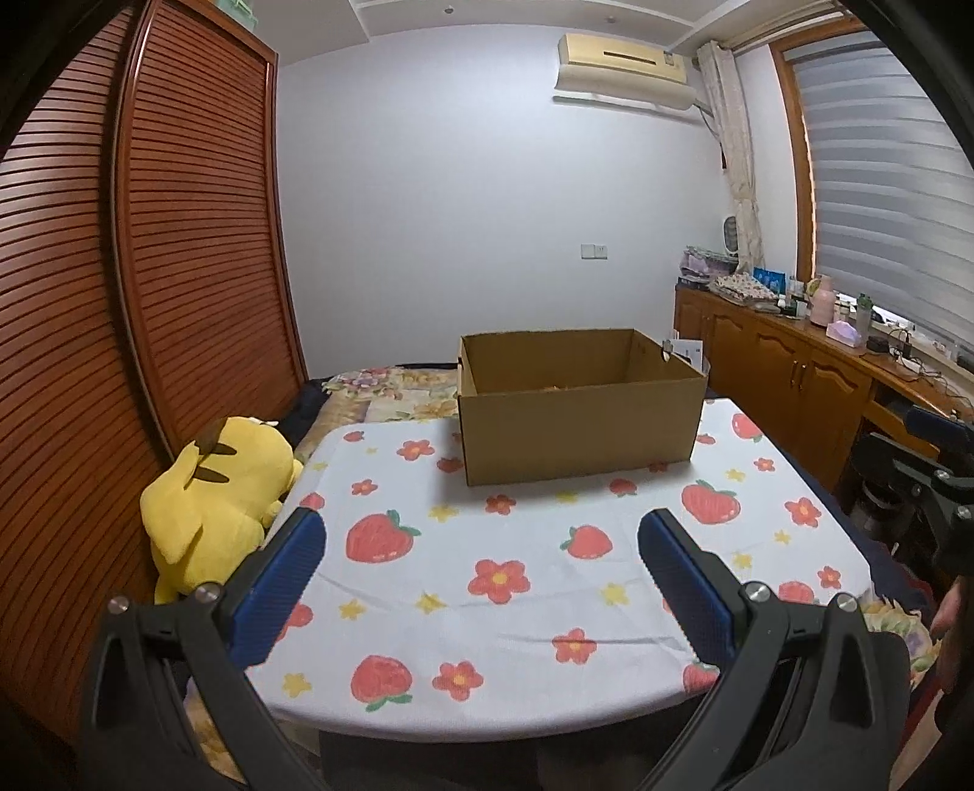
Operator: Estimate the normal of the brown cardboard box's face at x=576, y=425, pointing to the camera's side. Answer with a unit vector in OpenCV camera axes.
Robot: x=0.07, y=0.45, z=-0.89
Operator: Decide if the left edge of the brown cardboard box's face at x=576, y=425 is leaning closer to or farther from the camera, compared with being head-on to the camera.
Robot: Closer to the camera.
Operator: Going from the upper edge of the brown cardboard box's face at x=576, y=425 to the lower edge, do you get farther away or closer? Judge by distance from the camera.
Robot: Farther away.
